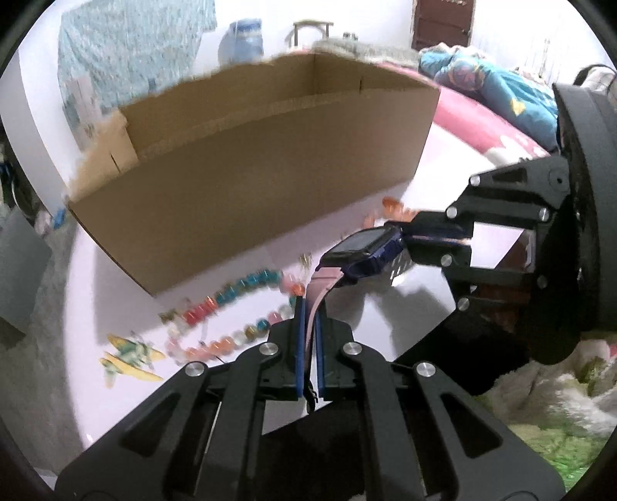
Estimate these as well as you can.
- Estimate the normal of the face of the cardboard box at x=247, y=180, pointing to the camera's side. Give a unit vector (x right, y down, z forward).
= (0.50, 0.73, -0.47)
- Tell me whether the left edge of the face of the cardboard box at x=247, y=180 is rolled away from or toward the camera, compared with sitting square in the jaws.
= Toward.
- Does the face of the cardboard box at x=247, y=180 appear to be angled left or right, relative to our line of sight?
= Right.
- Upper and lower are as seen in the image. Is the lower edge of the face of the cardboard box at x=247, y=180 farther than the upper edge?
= Yes.
